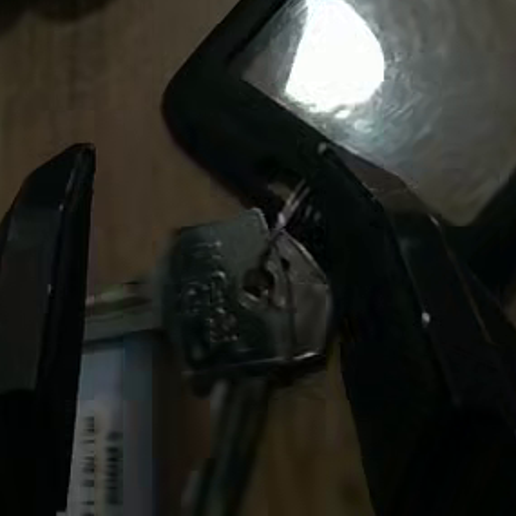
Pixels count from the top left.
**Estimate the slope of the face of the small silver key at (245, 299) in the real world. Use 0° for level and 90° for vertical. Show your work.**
Normal (right, down, forward): (-0.26, -0.22, -0.94)
Up: (-0.24, -0.22, -0.95)
Result: 1 degree

